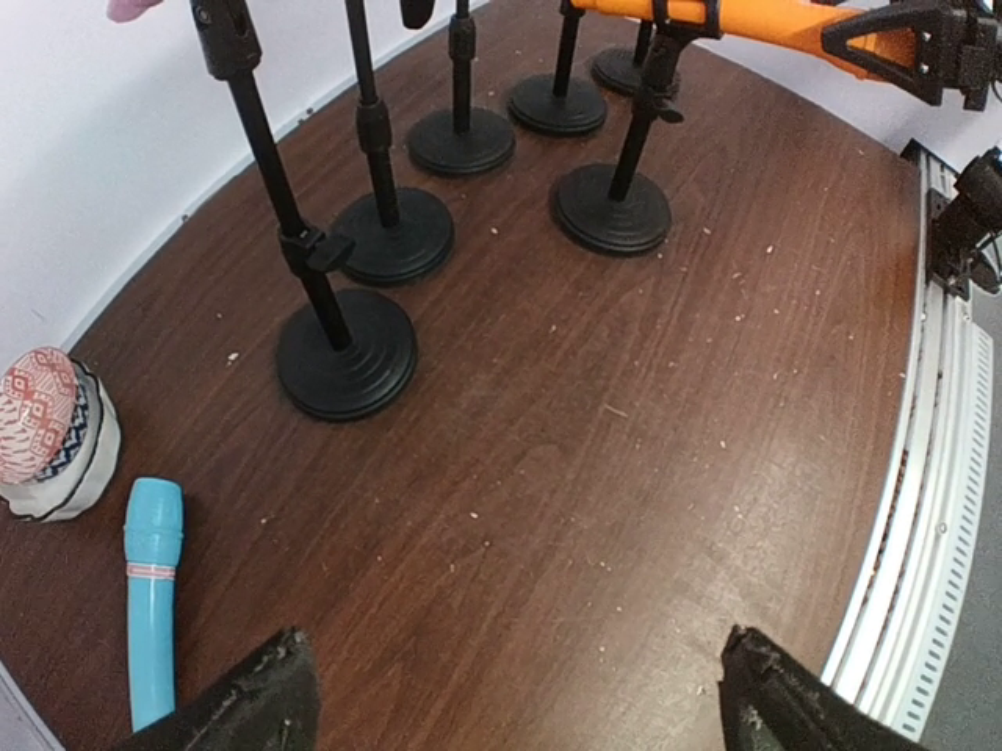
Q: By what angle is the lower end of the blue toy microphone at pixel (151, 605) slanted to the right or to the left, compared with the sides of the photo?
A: 0°
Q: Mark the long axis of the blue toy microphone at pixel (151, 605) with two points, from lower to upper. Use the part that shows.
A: (157, 732) and (157, 479)
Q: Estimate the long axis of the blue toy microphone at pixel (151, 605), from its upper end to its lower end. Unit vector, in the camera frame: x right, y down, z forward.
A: (0.04, 0.93, -0.36)
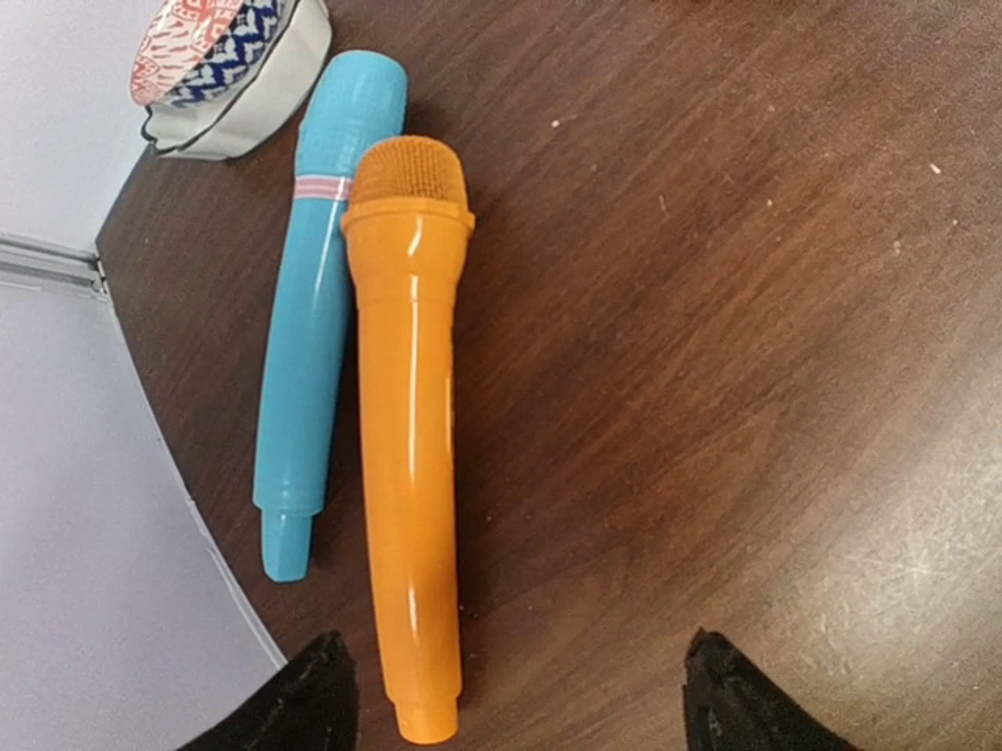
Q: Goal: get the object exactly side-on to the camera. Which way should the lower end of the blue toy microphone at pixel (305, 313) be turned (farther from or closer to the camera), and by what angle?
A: turn it 1° closer to the camera
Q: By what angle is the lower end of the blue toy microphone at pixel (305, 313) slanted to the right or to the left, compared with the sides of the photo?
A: 7° to the left
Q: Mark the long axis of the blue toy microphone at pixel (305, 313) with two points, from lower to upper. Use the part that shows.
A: (290, 582) and (356, 49)
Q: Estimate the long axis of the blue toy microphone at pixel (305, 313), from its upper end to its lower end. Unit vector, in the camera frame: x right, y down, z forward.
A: (-0.14, 0.99, 0.09)
